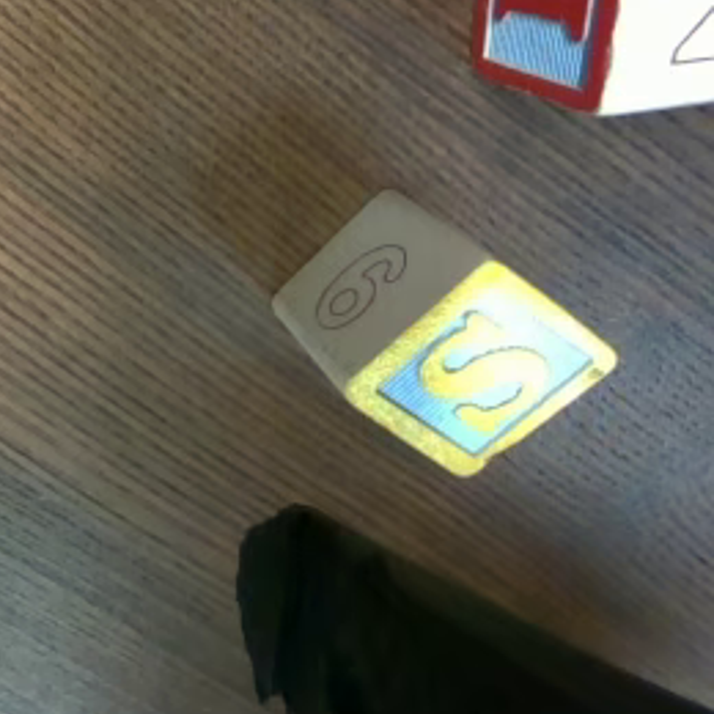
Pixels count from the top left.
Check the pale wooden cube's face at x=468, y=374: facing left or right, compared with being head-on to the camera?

Right.

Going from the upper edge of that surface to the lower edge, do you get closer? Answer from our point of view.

Nope.

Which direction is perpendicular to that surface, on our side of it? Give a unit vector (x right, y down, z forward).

[0.33, 0.51, -0.79]

